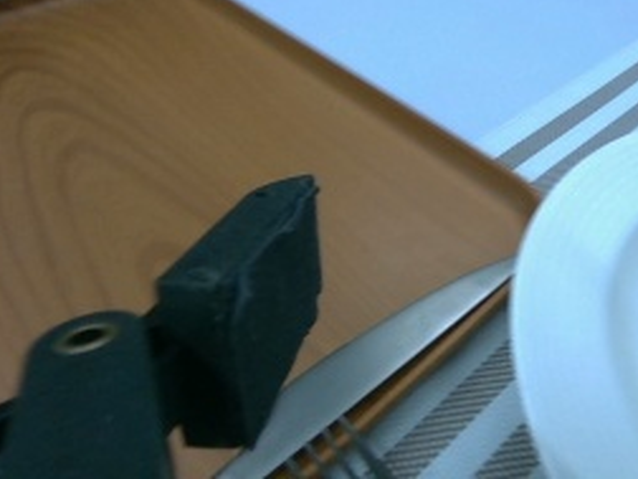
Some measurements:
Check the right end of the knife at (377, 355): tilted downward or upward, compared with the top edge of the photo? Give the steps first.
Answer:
Ends: right (510, 256); left (218, 474)
Result: up
